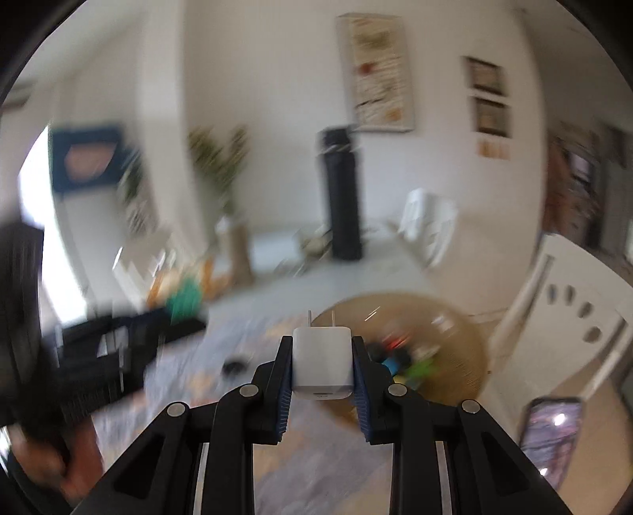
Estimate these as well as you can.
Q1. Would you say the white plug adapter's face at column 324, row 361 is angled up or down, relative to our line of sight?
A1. up

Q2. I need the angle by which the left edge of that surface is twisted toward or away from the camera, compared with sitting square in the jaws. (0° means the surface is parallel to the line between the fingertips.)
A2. away by 1 degree

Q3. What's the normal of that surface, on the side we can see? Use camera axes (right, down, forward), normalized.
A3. (-0.01, -0.63, -0.78)

